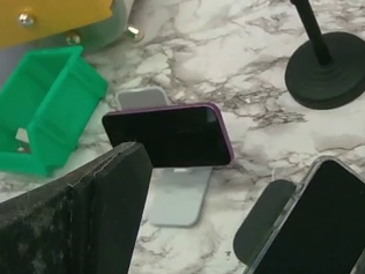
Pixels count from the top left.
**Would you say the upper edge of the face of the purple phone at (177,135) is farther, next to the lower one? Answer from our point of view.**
nope

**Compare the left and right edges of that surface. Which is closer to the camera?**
right

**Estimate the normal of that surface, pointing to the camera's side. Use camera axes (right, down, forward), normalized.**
(-0.46, 0.53, -0.71)

